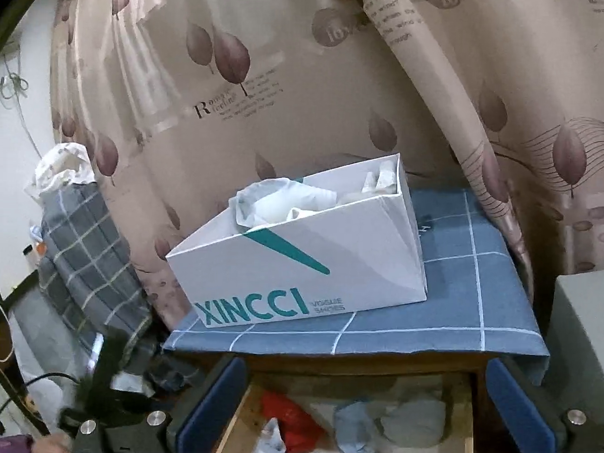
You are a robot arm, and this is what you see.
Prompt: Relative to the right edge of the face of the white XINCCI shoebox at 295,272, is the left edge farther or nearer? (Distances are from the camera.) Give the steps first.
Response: Normal (right, down, forward): (-0.29, 0.43, -0.85)
Result: farther

